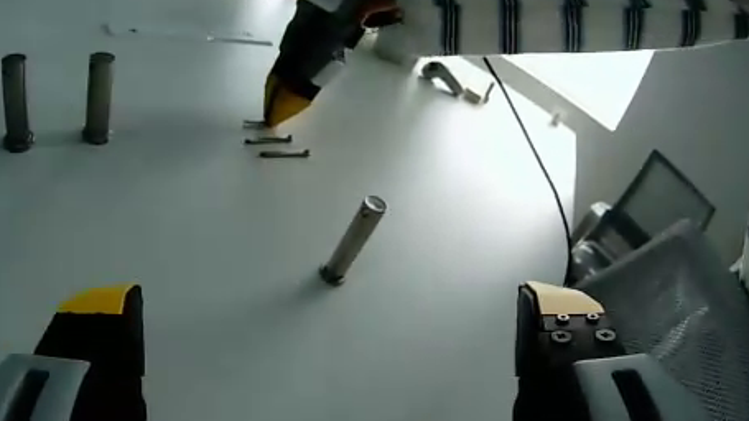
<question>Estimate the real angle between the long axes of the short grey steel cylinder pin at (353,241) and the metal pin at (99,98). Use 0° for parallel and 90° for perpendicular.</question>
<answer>1°.</answer>
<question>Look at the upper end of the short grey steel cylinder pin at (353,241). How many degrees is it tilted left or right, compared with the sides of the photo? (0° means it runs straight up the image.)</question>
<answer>31° right.</answer>
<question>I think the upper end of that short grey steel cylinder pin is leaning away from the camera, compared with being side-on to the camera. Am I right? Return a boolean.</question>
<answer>False</answer>
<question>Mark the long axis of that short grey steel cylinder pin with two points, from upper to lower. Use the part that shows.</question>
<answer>(379,198) and (327,283)</answer>
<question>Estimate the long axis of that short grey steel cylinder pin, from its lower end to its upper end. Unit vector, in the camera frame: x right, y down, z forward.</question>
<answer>[0.42, -0.72, -0.55]</answer>
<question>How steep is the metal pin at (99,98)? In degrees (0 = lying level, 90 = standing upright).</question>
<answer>89°.</answer>
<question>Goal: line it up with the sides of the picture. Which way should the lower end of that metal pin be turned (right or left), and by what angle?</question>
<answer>Turn it 5° right.</answer>
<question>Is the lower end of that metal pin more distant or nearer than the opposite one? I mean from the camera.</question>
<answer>More distant.</answer>
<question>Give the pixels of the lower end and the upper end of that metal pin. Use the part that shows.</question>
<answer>(96,144) and (104,52)</answer>
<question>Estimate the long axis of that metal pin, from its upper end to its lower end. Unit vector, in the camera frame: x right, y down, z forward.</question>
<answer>[-0.43, 0.73, 0.53]</answer>
